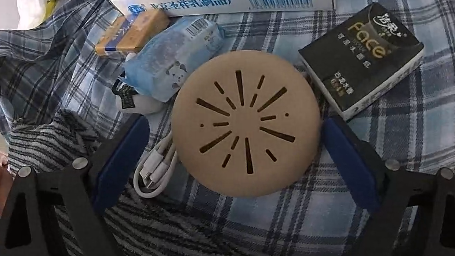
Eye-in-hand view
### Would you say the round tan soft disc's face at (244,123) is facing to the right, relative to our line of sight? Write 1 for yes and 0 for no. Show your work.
Normal (right, down, forward): x=-0.23, y=-0.11, z=-0.97
Result: 0

